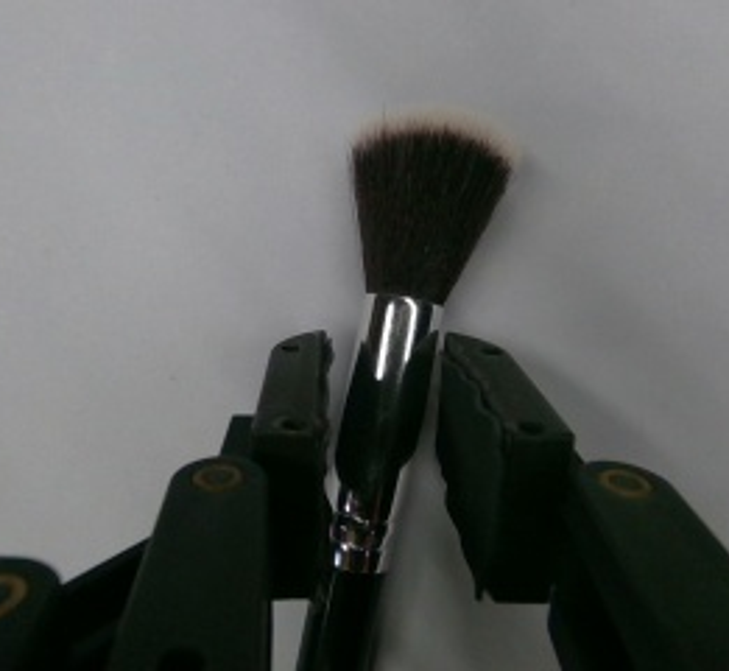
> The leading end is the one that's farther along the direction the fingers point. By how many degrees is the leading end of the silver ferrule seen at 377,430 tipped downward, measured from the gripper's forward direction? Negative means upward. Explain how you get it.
Ends: upper 401,296; lower 351,572
Axis, lower to upper (right, down, forward): [0.18, -0.98, 0.02]
Fingers: [-0.07, -0.31, 0.95]
Result: -72
